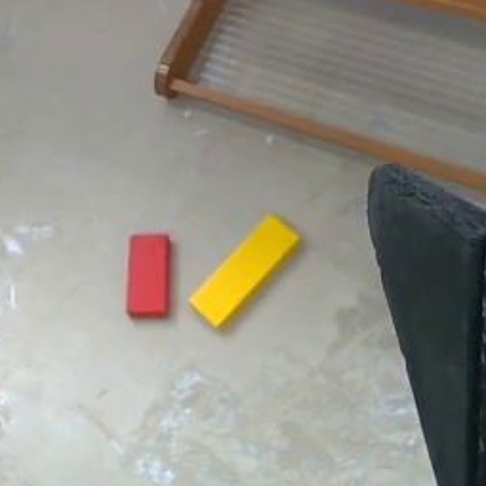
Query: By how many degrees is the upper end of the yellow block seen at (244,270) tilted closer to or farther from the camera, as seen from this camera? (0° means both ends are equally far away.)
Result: 10 degrees farther from the camera
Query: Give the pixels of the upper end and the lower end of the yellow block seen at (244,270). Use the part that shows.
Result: (286,226) and (202,315)
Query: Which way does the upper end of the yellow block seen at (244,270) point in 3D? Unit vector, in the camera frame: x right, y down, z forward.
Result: (0.68, -0.71, 0.19)
